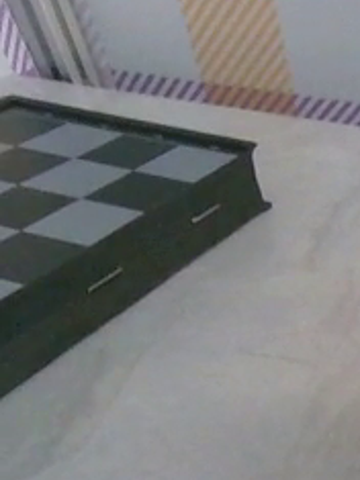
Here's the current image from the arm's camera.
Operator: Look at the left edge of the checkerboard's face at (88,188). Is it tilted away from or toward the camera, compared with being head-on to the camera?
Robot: away
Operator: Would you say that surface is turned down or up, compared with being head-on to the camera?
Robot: up
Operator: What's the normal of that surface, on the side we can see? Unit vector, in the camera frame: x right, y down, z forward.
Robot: [-0.22, -0.87, -0.45]
